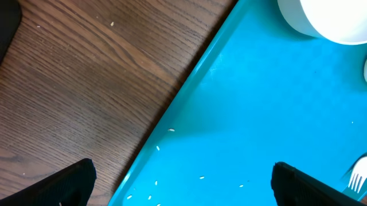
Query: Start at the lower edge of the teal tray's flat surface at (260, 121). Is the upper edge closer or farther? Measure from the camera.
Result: closer
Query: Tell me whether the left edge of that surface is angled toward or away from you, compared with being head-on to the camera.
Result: toward
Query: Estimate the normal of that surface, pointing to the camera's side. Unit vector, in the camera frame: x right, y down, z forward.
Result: x=0.13, y=0.27, z=-0.95
